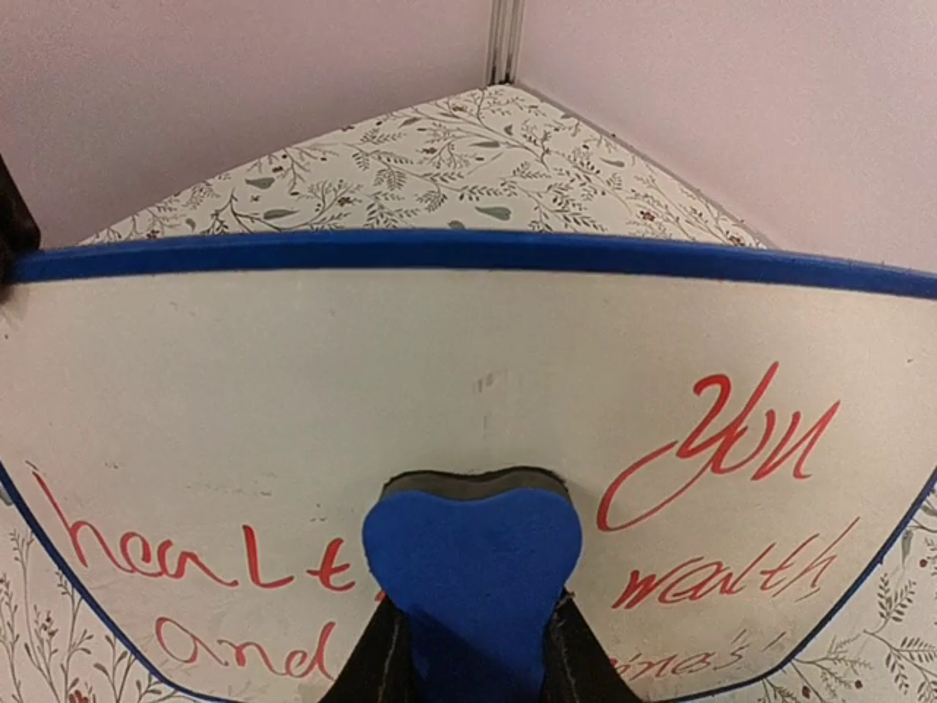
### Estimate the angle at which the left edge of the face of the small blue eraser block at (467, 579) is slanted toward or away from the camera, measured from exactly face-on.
4 deg away

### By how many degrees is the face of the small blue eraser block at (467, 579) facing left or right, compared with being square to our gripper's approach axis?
3 deg left

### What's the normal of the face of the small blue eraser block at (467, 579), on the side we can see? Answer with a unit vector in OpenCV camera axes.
[-0.07, -0.05, -1.00]

